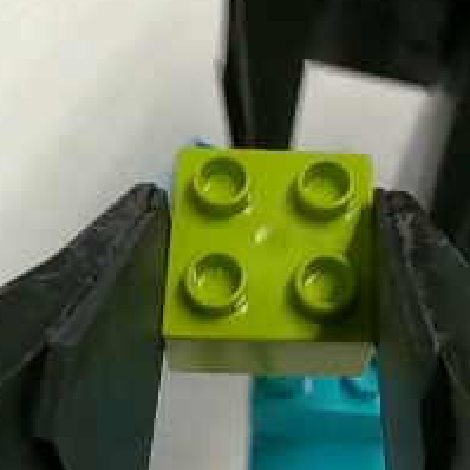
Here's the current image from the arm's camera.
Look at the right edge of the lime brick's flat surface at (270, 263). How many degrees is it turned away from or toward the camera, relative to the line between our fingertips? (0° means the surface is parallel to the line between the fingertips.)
Away by 3 deg.

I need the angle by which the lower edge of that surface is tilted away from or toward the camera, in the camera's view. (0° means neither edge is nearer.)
Toward by 21 deg.

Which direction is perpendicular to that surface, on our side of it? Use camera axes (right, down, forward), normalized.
[-0.01, -0.39, -0.92]

